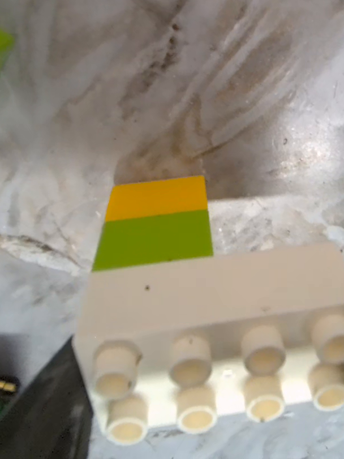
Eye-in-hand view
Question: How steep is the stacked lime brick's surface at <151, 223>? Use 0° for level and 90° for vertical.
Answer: 89°

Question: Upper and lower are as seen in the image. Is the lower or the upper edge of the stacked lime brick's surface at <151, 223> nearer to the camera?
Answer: the lower edge

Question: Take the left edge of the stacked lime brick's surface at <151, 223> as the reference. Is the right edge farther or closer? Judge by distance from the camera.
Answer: closer

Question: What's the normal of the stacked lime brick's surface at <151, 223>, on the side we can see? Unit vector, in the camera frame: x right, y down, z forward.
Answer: x=-0.11, y=-0.77, z=-0.63

